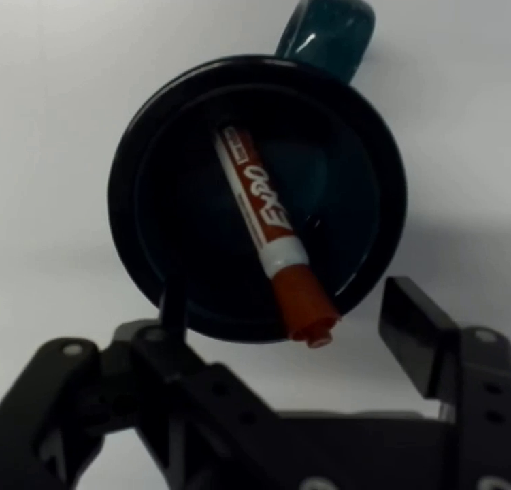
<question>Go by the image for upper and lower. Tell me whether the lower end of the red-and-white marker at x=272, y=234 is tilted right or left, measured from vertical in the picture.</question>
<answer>right</answer>
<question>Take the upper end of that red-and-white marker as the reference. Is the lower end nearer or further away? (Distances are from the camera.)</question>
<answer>nearer</answer>
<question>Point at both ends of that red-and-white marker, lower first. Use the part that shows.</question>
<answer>x=321, y=346 and x=224, y=125</answer>
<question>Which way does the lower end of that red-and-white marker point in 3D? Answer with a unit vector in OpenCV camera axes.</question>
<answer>x=0.33, y=0.81, z=-0.48</answer>
